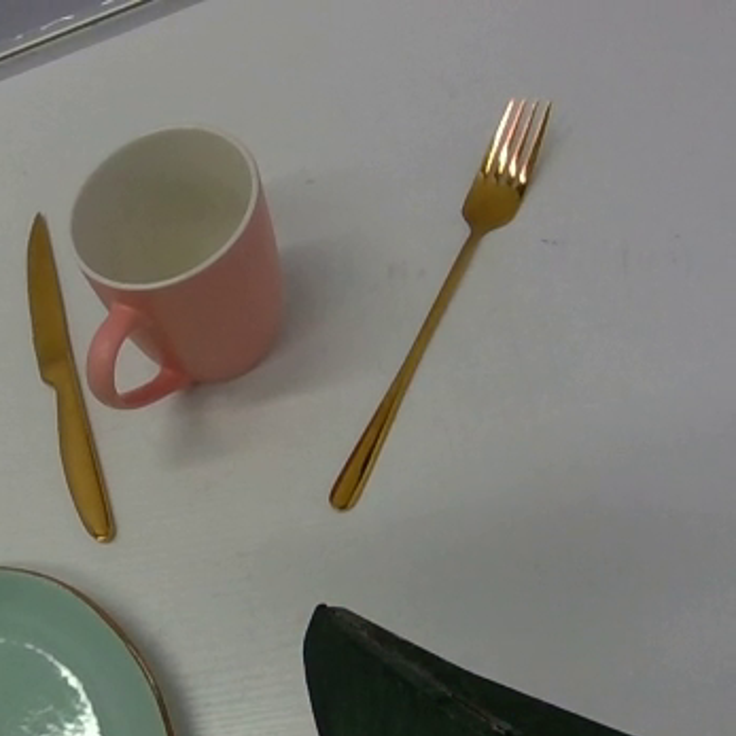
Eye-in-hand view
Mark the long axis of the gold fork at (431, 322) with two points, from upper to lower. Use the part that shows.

(541, 102) and (337, 509)

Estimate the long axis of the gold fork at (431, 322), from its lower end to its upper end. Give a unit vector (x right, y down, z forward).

(0.39, -0.82, 0.41)

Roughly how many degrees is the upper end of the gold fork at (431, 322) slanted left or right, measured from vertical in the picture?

Right by 27°.

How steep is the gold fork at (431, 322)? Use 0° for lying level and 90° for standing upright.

1°.

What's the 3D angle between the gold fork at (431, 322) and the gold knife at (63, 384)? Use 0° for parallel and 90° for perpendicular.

43°.

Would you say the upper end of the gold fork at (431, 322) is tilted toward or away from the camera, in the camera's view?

Away.

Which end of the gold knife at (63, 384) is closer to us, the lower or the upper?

Lower.

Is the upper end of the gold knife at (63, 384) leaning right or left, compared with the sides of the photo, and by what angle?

Left by 12°.

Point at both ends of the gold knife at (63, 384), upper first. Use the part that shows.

(27, 217) and (97, 543)

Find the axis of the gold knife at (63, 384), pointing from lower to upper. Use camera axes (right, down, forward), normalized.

(-0.34, -0.80, 0.50)

